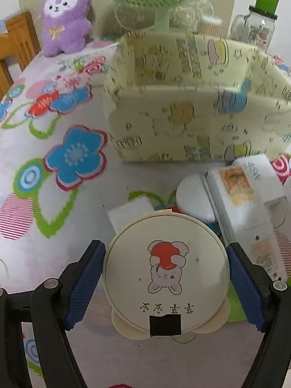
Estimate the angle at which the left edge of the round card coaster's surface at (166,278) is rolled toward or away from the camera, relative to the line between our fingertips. Away by 3 deg
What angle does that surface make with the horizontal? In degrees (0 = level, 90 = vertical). 7 deg
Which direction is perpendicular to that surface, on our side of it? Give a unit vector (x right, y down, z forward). (-0.12, -0.36, -0.93)
